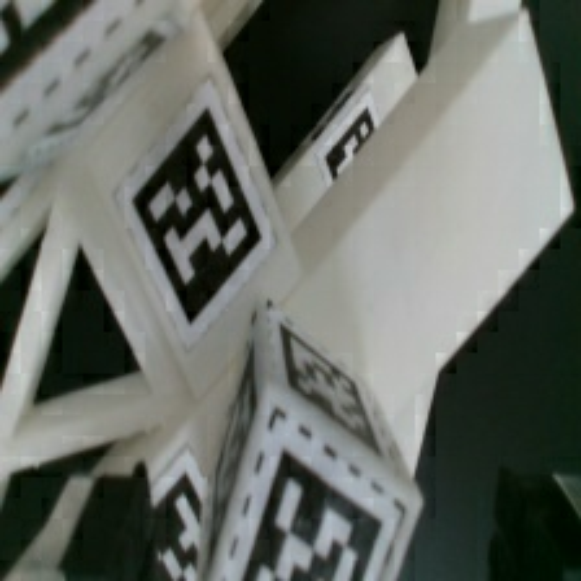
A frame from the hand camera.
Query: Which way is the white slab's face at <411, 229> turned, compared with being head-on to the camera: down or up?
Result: Down
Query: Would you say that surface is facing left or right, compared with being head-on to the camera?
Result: Right
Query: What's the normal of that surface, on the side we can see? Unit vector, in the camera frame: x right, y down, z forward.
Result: [0.12, 0.26, -0.96]
